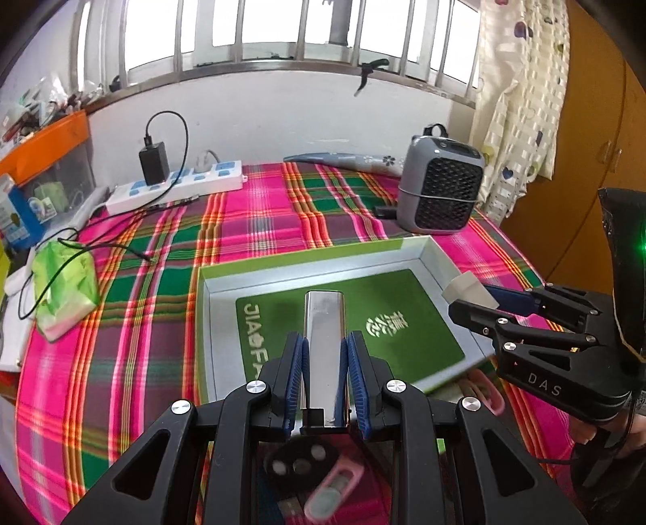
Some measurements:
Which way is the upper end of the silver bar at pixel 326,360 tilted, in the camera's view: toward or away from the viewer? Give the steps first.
Ends: upper 322,290; lower 331,429
Axis, lower to upper (right, down, forward): [-0.05, -0.78, 0.62]
Result: away
